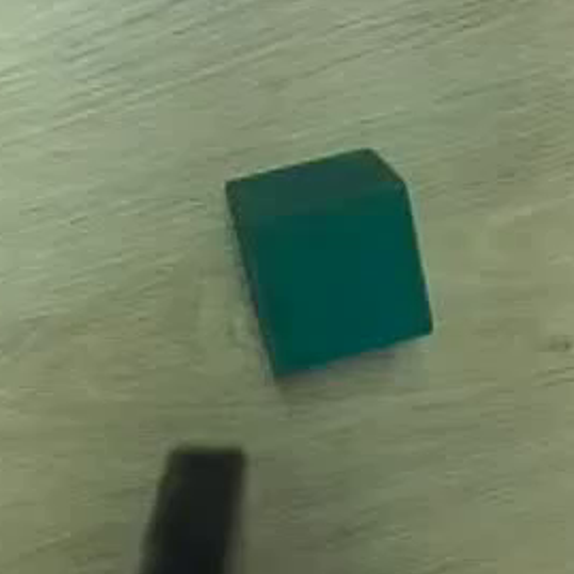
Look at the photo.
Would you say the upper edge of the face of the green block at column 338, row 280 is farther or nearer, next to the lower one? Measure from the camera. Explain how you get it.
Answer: Normal (right, down, forward): (0.18, 0.36, -0.92)
Result: nearer
